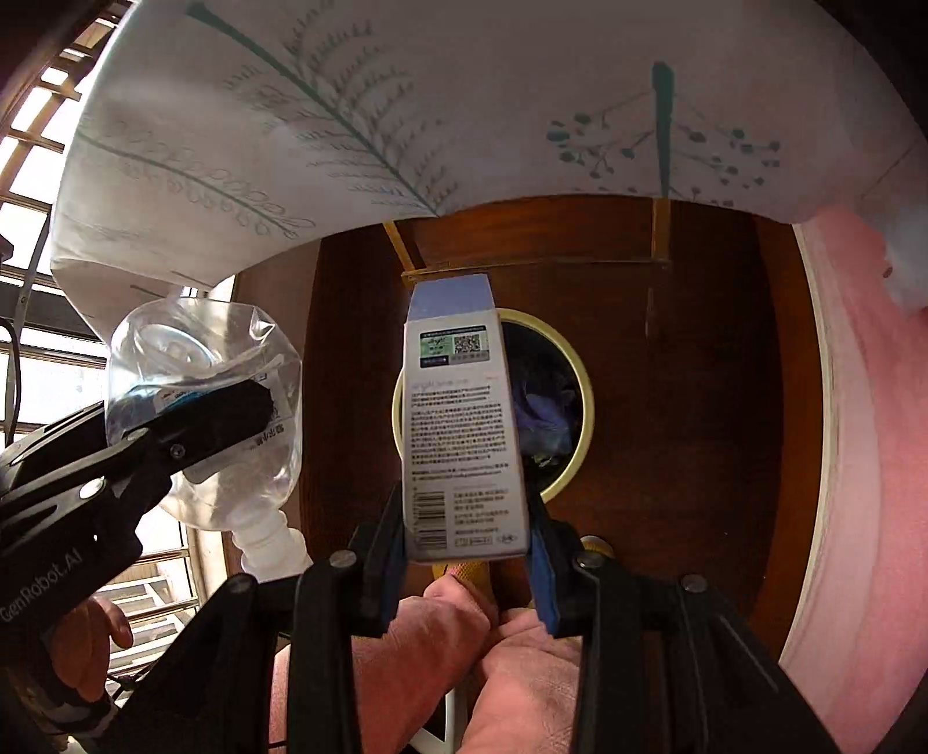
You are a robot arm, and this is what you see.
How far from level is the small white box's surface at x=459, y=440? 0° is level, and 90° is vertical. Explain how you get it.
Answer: Normal (right, down, forward): x=-0.14, y=-0.48, z=-0.87
Up: x=-0.38, y=-0.13, z=-0.92
Result: 24 deg
